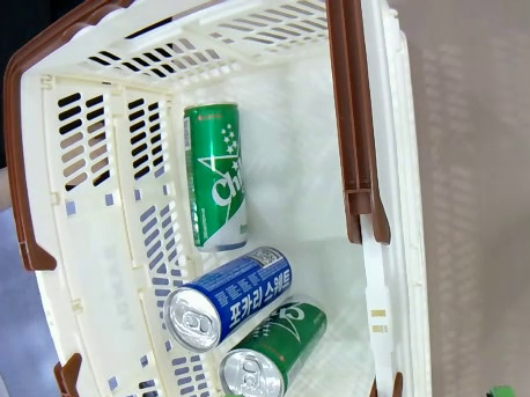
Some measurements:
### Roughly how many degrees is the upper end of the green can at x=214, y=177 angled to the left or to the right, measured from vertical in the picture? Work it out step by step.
Ends: upper x=208, y=104; lower x=222, y=250
Result: left by 6°

